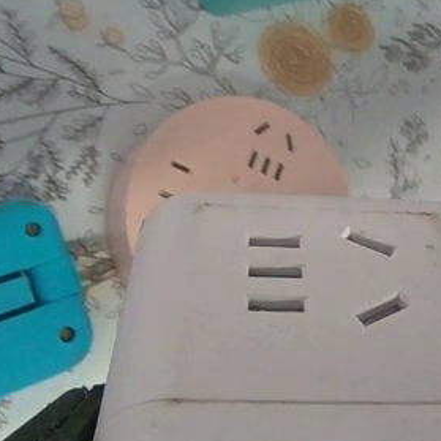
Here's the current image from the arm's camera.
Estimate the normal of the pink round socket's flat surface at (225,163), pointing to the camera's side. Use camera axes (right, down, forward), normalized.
(0.37, -0.15, -0.92)
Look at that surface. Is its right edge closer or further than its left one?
further
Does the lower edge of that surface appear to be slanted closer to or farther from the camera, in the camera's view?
closer
